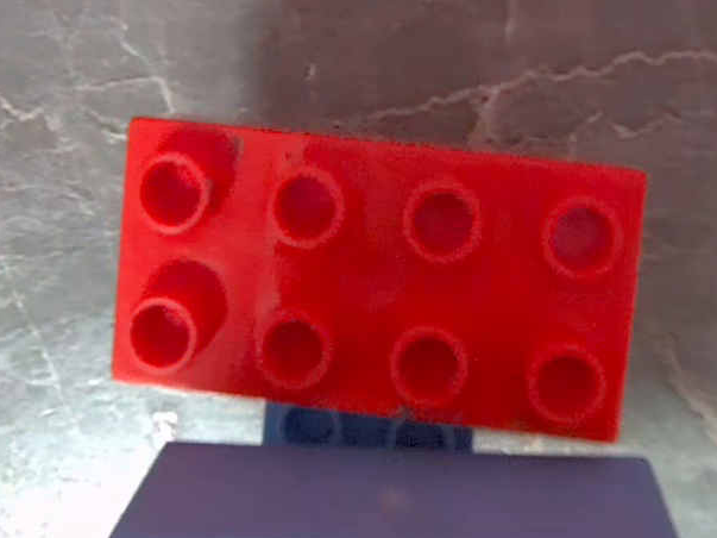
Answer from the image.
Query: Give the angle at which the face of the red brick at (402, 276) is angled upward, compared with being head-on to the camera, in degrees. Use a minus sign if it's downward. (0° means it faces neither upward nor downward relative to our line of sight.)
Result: -12
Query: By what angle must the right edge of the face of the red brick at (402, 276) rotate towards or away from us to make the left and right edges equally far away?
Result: turn it 3 degrees away from us
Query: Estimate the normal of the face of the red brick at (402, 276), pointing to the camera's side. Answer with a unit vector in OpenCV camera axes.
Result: x=-0.11, y=0.20, z=-0.97
